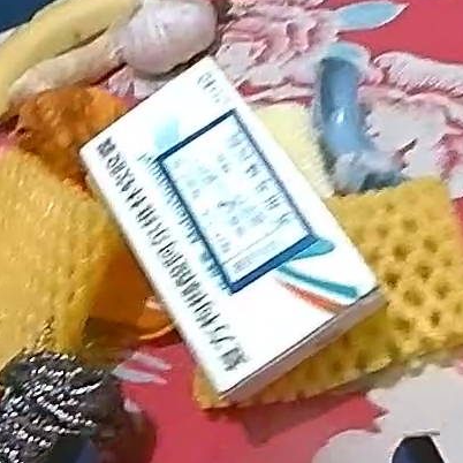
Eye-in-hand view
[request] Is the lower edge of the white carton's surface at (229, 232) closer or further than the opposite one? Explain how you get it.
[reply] Normal (right, down, forward): x=-0.31, y=-0.29, z=-0.90
Result: closer
